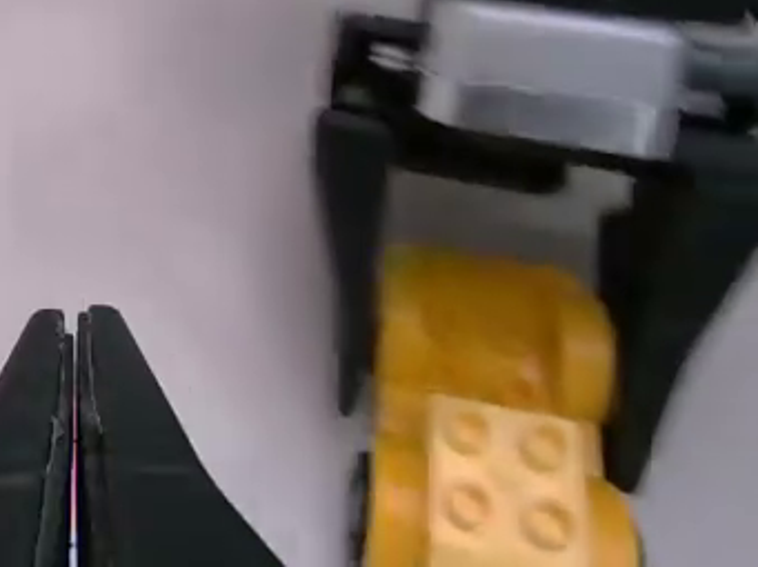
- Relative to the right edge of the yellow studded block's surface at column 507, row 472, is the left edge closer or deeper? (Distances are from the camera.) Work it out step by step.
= Normal (right, down, forward): [0.13, -0.43, -0.89]
Result: Closer.
